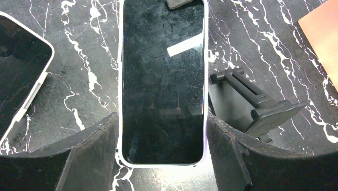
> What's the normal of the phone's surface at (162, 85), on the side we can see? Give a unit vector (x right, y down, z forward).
x=0.06, y=0.03, z=-1.00
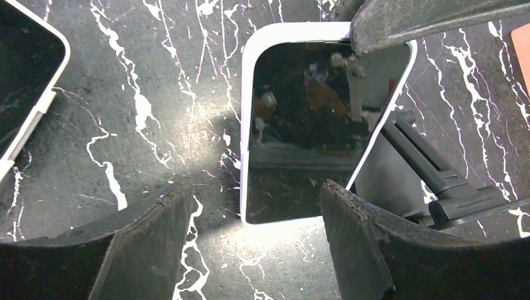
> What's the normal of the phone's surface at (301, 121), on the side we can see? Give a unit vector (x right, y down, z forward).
x=0.15, y=0.71, z=-0.69
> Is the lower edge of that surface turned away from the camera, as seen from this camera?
Yes
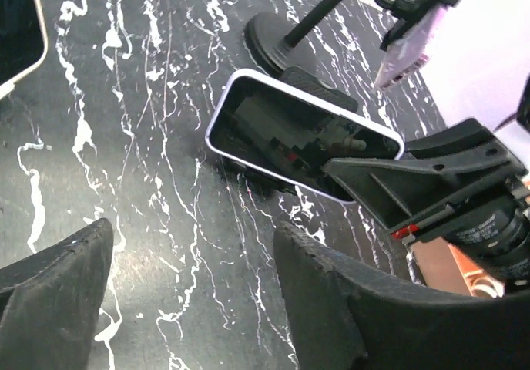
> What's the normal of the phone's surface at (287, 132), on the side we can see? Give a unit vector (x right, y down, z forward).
x=-0.04, y=0.64, z=-0.77
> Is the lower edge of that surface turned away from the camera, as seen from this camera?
Yes
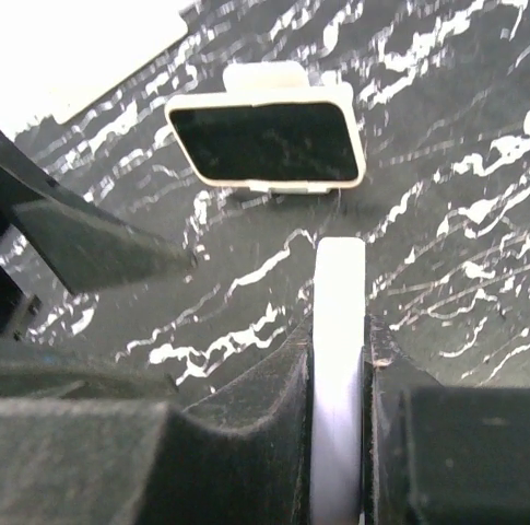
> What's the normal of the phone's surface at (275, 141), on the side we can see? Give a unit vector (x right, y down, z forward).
x=-0.39, y=0.73, z=-0.56
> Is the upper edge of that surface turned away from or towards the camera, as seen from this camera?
Towards
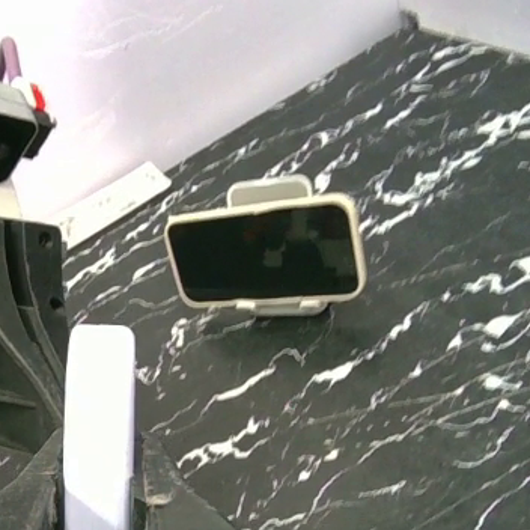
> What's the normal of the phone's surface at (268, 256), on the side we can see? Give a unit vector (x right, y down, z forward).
x=-0.35, y=0.38, z=-0.86
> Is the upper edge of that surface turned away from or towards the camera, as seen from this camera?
Towards
